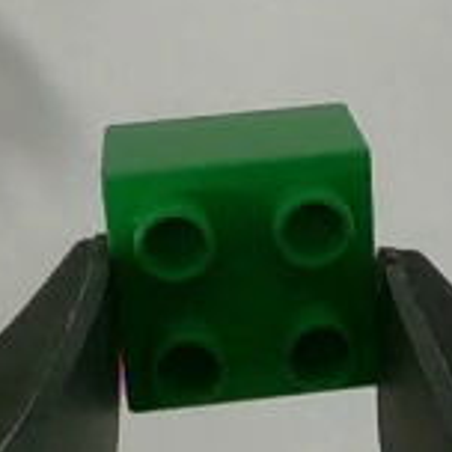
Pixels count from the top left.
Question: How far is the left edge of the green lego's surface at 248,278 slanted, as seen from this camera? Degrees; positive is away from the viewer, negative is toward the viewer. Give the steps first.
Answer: Normal (right, down, forward): [0.01, 0.27, -0.96]
Result: -2

